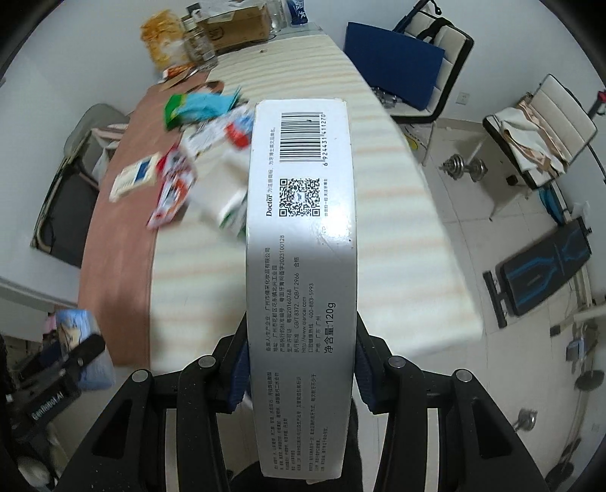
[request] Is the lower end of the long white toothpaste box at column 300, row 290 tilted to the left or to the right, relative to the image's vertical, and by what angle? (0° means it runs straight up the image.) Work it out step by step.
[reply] Ends: lower column 301, row 480; upper column 300, row 98
Result: 0°
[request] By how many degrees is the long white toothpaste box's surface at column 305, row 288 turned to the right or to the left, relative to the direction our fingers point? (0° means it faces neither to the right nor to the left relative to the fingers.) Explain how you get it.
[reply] Normal (right, down, forward): [-0.01, -0.10, -1.00]
Fingers: [-0.01, -0.20, 0.98]
Result: 1° left
